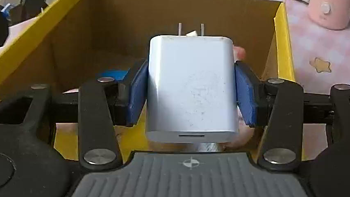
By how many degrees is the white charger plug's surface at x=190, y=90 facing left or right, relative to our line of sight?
2 degrees right.
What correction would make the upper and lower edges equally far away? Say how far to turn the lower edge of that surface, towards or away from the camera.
Turn it 18 degrees away from the camera.
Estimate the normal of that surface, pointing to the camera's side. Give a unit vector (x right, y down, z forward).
x=-0.01, y=-0.28, z=-0.96
